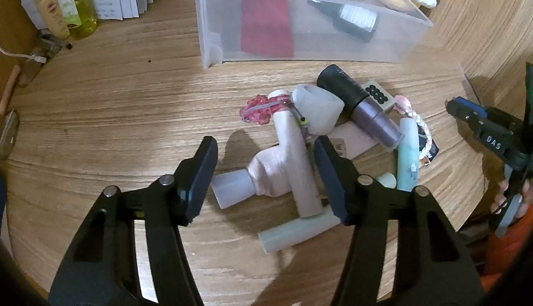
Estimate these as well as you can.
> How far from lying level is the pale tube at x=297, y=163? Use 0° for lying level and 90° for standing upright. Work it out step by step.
Ends: lower x=312, y=215; upper x=282, y=110
Axis, upper to lower (right, down, forward): [0.24, 0.96, -0.12]
Up: [0.13, -0.34, -0.93]
Result: 10 degrees
